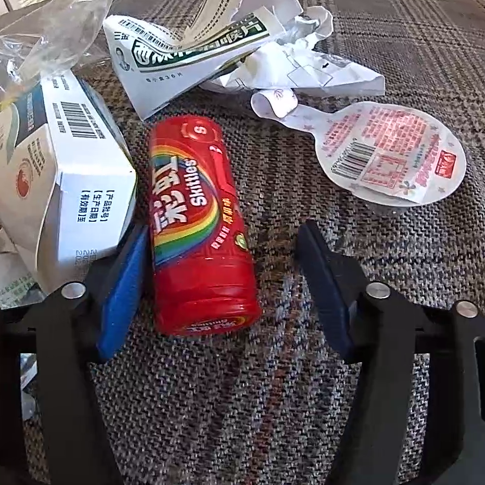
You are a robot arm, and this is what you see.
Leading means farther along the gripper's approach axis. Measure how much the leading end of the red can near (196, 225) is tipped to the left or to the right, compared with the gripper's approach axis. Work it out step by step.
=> Ends: upper (188, 115); lower (206, 334)
Axis, lower to upper (right, down, forward): [-0.15, -0.89, 0.43]
Fingers: [-0.06, -0.52, 0.85]
Result: Left by 8 degrees
